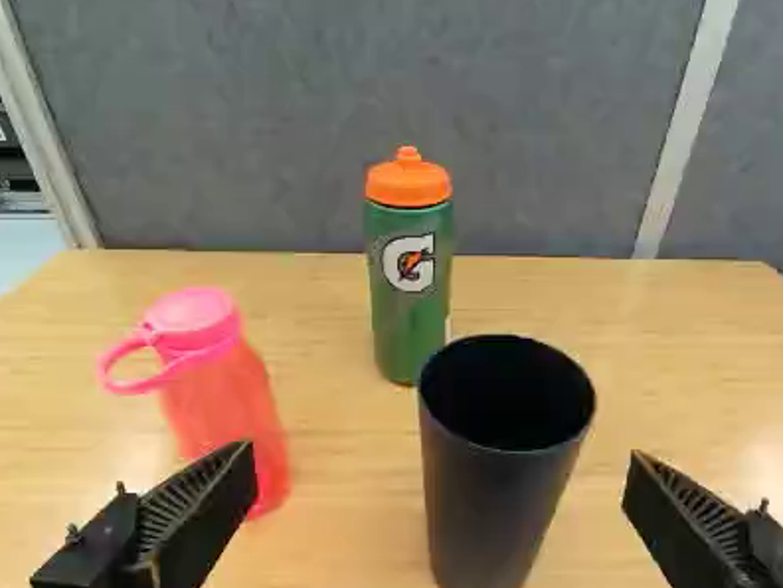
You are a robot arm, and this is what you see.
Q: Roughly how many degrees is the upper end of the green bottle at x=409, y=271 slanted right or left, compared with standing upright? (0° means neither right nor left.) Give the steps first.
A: Ends: upper x=411, y=148; lower x=407, y=384
Axis, lower to upper (right, down, forward): (0.00, -0.87, -0.50)
Up: (-0.02, -0.85, -0.52)
Result: Right by 1°.
